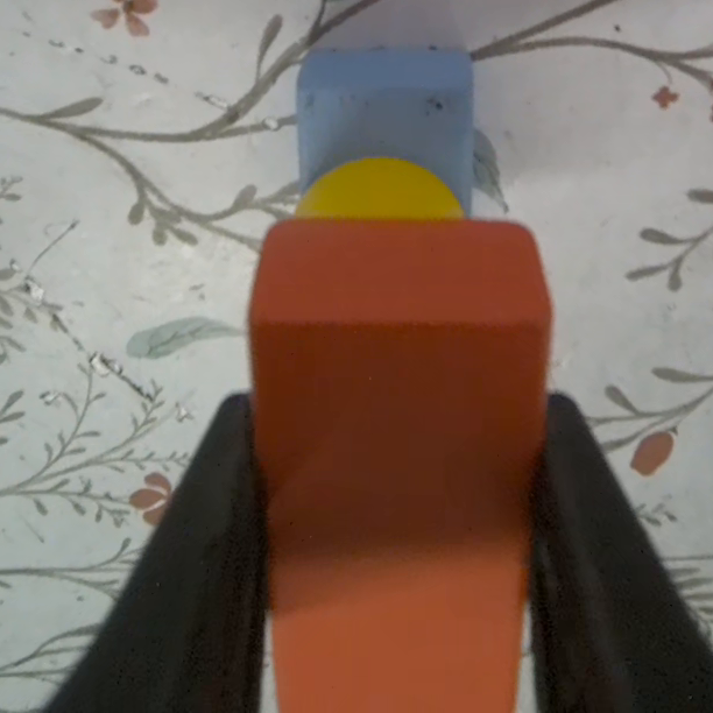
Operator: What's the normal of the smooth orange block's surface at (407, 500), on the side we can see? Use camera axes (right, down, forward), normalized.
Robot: (-0.06, 0.67, -0.74)
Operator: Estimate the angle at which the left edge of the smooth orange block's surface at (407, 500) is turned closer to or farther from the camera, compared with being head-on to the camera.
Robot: Farther from the camera by 1 degree
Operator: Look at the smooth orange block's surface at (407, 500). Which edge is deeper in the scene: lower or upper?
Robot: The lower edge
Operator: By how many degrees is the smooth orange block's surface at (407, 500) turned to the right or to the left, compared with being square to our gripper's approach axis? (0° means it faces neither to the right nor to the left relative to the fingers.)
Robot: To the left by 1 degree
